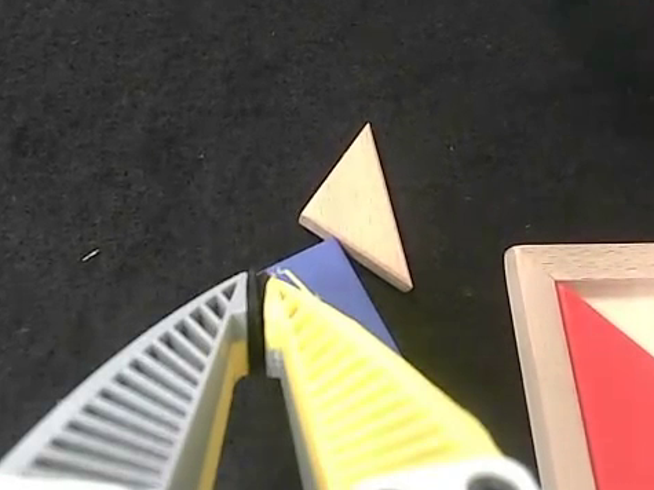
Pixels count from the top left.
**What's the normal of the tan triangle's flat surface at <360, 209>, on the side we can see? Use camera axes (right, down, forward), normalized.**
x=0.14, y=-0.30, z=-0.94

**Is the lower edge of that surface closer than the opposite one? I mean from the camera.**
yes

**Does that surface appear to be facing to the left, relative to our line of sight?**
no

